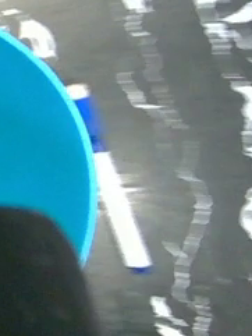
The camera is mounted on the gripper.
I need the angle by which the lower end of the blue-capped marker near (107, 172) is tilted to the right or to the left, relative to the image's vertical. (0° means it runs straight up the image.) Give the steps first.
Ends: lower (139, 273); upper (77, 81)
Result: 18° right.

